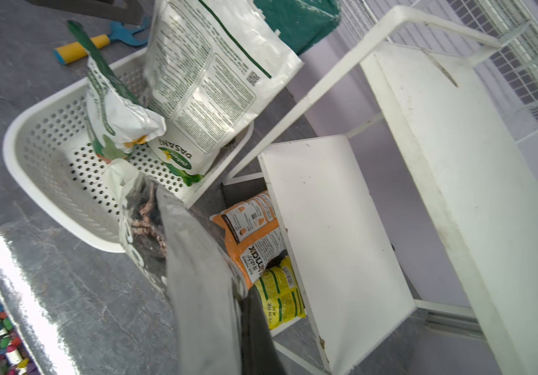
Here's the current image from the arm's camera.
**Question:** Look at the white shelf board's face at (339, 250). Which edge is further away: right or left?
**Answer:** the right edge

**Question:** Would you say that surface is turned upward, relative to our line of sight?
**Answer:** yes

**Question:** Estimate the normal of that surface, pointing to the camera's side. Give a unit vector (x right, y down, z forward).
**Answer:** [0.51, -0.31, -0.80]

